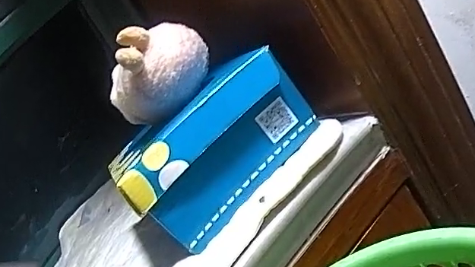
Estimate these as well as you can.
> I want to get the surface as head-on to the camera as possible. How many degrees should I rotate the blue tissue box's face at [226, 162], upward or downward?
Turn it 7° up
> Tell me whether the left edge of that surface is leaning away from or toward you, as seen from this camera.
Toward
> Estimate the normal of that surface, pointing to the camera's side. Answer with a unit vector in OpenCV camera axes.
(0.35, 0.07, -0.93)
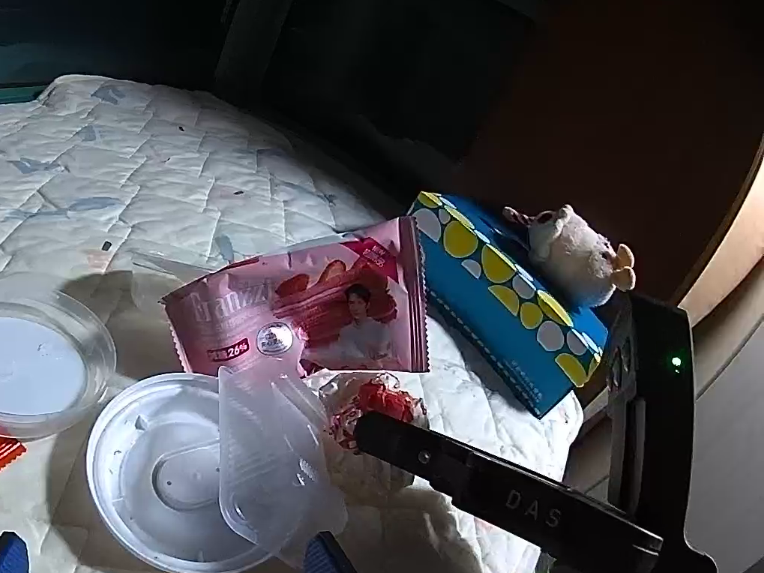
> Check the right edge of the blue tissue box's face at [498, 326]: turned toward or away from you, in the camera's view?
Toward
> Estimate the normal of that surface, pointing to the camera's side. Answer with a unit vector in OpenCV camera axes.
(-0.59, 0.25, -0.77)
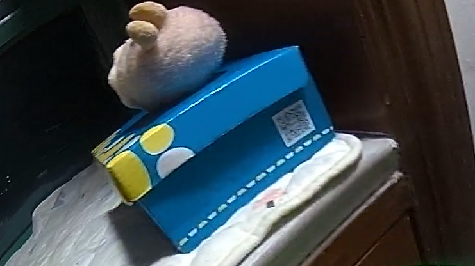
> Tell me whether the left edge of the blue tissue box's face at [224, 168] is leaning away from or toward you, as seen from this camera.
Toward
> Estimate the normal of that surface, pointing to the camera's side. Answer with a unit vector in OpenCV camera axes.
(0.44, 0.11, -0.89)
